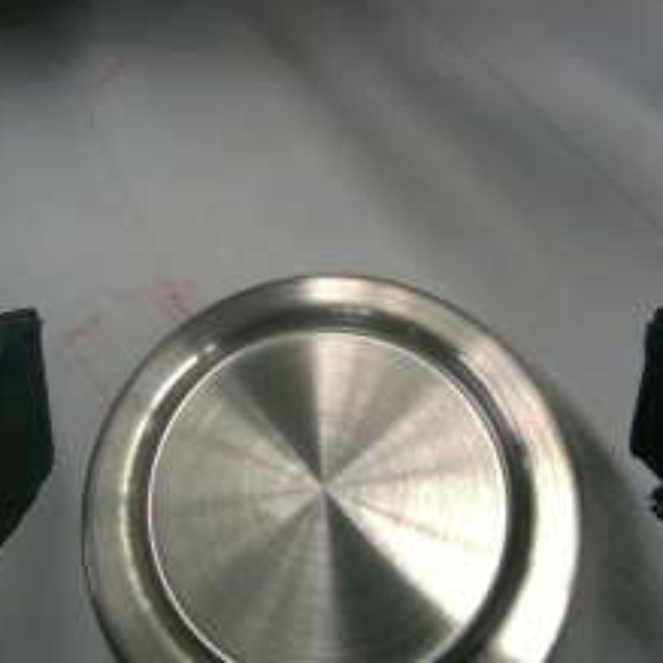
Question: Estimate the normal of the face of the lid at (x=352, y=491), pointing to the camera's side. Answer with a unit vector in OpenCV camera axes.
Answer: x=-0.07, y=-0.46, z=-0.89

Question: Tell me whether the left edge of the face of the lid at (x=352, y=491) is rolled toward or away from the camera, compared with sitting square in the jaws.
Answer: away

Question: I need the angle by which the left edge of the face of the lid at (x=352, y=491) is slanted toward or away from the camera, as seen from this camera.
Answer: 3° away

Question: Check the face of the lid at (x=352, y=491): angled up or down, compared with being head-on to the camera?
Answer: up

